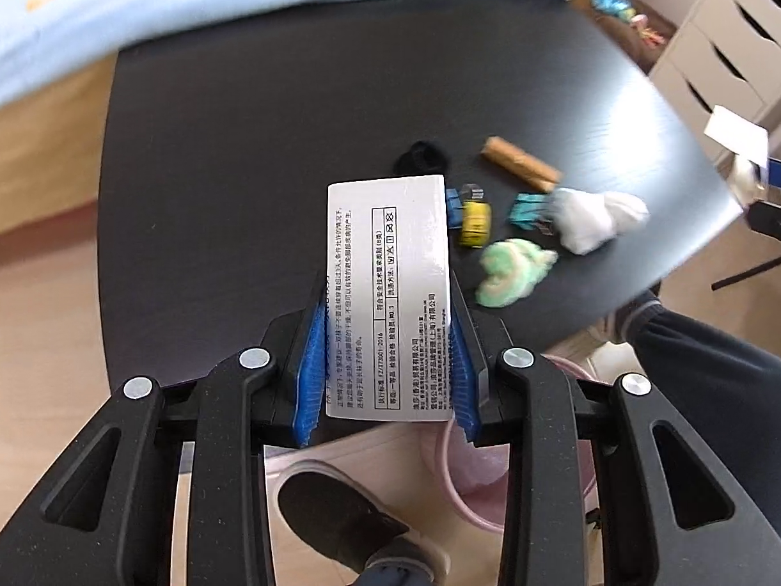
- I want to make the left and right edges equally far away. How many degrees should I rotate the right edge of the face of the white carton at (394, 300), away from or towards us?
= turn it away from us by 7°
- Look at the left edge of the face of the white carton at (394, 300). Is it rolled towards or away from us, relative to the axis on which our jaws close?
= away
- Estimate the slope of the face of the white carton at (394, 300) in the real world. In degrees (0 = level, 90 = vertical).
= 23°
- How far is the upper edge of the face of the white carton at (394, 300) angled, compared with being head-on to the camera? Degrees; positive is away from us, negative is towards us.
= 0
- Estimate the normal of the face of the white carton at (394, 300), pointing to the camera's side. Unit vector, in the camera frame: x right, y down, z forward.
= (-0.14, -0.02, -0.99)
